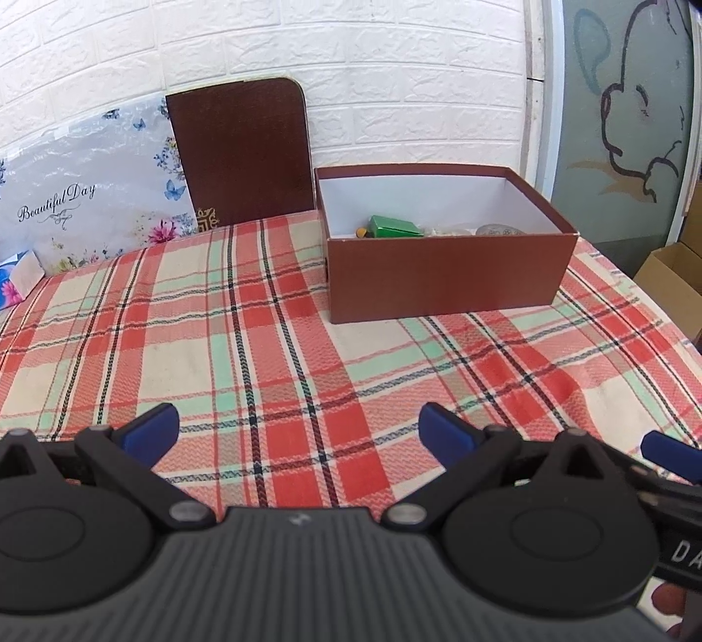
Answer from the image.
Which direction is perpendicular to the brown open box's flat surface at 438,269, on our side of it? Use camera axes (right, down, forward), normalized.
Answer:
x=0.12, y=0.73, z=-0.68
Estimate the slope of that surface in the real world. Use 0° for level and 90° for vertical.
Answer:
84°
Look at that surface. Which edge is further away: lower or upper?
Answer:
the lower edge
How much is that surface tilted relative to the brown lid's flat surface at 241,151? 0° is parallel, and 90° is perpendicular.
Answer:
14°
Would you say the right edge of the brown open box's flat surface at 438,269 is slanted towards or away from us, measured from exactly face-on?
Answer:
away from us
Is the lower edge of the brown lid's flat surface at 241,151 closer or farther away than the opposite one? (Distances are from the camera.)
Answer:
farther away
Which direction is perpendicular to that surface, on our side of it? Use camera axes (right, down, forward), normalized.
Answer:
x=0.29, y=0.58, z=-0.76
